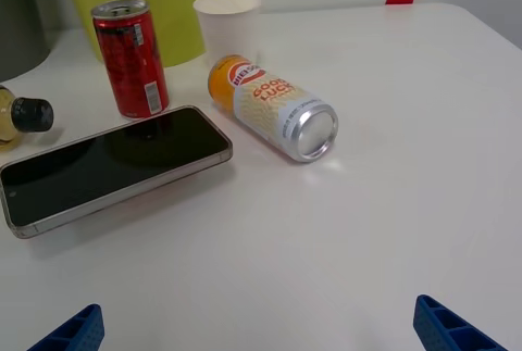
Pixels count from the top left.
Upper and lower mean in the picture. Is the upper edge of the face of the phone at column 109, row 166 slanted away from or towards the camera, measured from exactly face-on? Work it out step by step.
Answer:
Normal (right, down, forward): [-0.07, -0.75, -0.66]
Result: Away from the camera.
